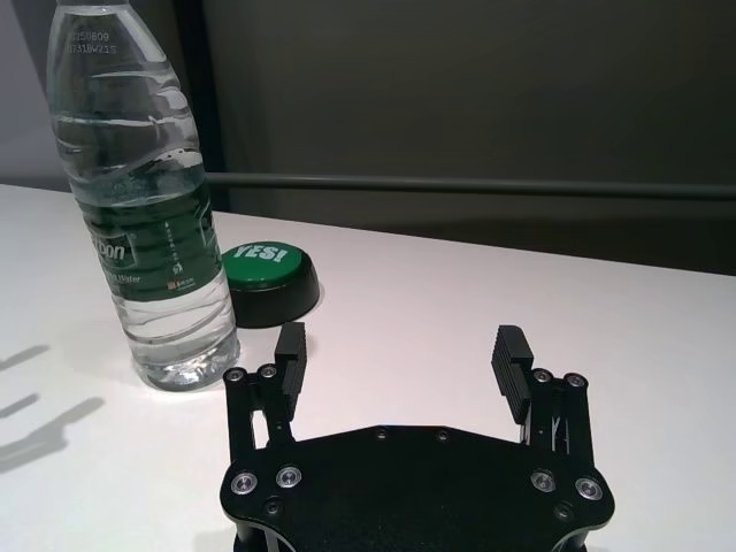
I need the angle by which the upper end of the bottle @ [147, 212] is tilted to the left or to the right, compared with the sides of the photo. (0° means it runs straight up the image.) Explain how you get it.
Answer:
Ends: upper [91, 0]; lower [195, 388]
Result: Left by 15°.
